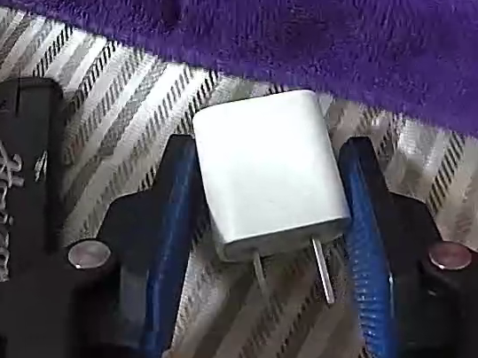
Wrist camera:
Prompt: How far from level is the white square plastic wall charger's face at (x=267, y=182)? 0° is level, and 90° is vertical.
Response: 6 degrees

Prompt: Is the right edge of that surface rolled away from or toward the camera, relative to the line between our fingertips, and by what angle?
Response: Away by 1 degree

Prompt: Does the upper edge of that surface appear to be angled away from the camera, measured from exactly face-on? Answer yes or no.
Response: Yes

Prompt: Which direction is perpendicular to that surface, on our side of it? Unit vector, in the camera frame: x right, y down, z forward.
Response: x=-0.03, y=-0.24, z=-0.97

